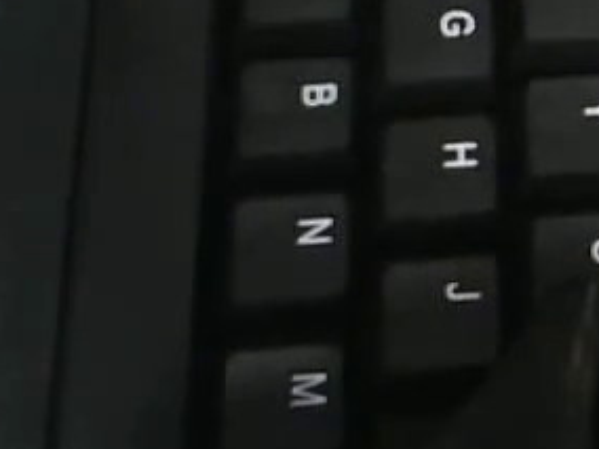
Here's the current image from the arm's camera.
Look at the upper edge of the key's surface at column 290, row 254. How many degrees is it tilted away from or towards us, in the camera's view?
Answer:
away from us by 12°
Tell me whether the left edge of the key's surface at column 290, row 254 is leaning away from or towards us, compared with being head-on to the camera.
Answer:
away from us
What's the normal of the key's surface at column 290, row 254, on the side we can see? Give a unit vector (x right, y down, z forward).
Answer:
[-0.24, -0.22, -0.94]
